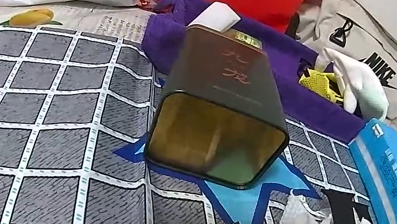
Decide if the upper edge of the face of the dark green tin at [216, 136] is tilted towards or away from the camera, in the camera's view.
Towards
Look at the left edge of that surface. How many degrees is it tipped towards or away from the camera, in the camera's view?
3 degrees away
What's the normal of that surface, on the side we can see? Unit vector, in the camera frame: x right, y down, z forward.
[-0.08, 0.59, -0.80]
